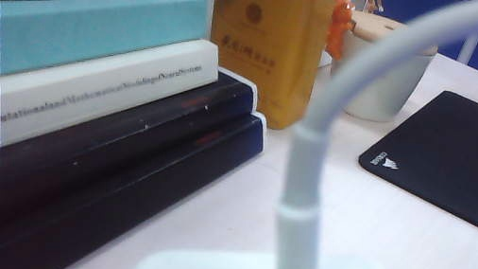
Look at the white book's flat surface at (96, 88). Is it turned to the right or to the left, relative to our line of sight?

right

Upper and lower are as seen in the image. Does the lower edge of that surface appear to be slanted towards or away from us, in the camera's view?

away

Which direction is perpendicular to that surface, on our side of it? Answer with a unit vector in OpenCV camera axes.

[0.81, 0.23, -0.54]

